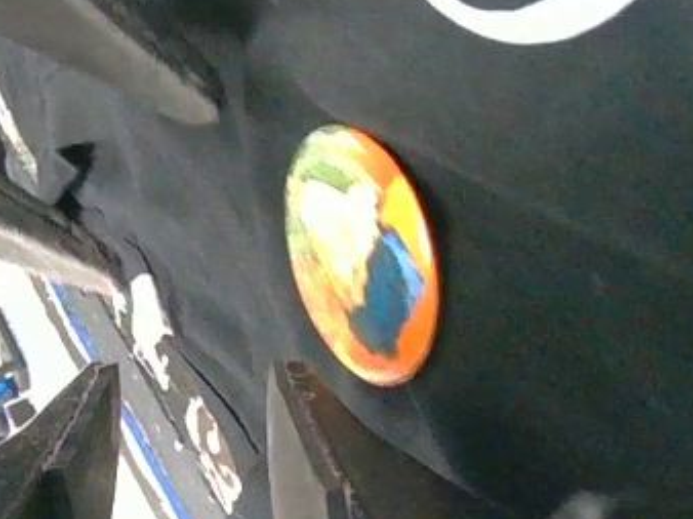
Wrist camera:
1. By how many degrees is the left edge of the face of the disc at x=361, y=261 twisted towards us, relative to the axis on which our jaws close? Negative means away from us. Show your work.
Normal (right, down, forward): (-0.83, 0.27, -0.48)
Line between the fingertips: (0.99, -0.01, 0.17)
Result: -65
